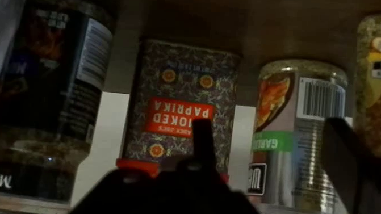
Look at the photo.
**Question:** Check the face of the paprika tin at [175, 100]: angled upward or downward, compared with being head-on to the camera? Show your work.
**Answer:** Normal (right, down, forward): [0.08, -0.23, -0.97]
Result: up

